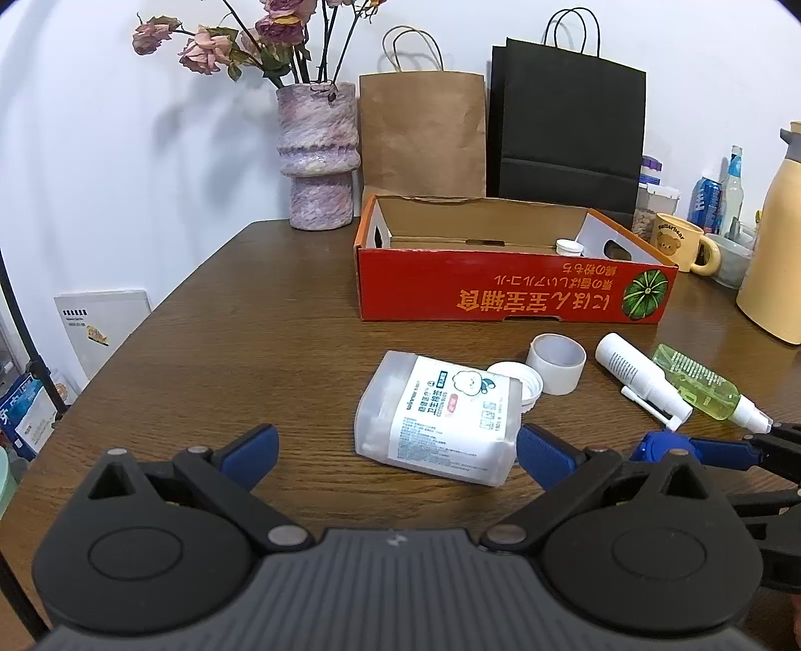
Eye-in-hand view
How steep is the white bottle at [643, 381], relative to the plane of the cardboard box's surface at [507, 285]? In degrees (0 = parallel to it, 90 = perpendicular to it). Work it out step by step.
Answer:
Ends: lower [682, 424]; upper [602, 338]
Axis, upper to lower (right, down, forward): x=0.40, y=0.61, z=-0.69
Other normal: x=0.01, y=0.57, z=-0.82
Result: 67 deg
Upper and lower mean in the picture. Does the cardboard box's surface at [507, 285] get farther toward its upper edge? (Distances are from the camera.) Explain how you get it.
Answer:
Normal (right, down, forward): x=0.01, y=0.57, z=-0.82
Result: nope
